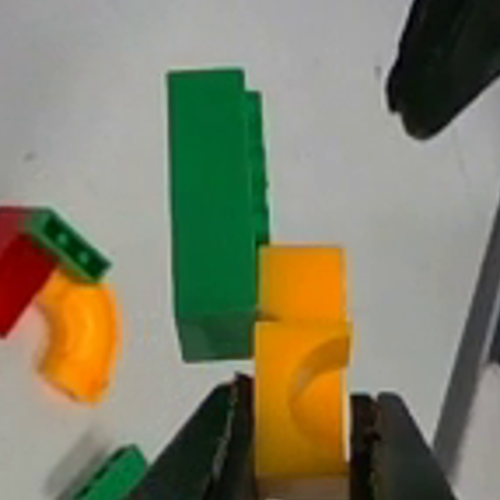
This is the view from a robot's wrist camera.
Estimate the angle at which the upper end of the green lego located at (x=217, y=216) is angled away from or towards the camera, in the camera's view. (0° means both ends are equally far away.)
Away by 25 degrees
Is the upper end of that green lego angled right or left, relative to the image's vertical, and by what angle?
0 degrees
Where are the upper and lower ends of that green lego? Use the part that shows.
(x=217, y=71) and (x=217, y=361)
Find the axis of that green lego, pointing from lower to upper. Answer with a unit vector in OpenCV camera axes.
[-0.01, -0.92, 0.39]
